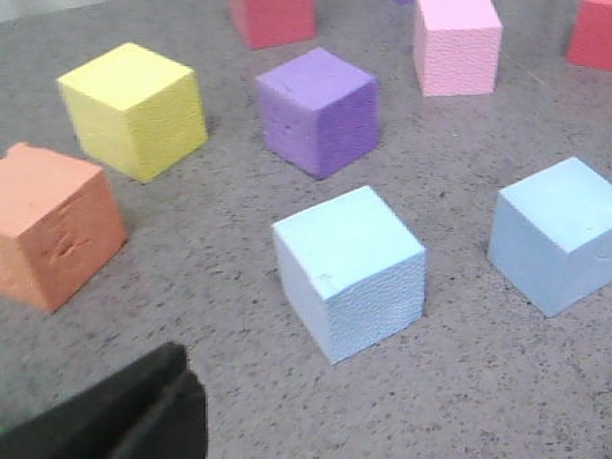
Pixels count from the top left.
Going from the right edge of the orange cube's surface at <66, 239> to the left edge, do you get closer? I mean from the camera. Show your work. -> Normal (right, down, forward): x=0.85, y=0.32, z=-0.42
Result: yes
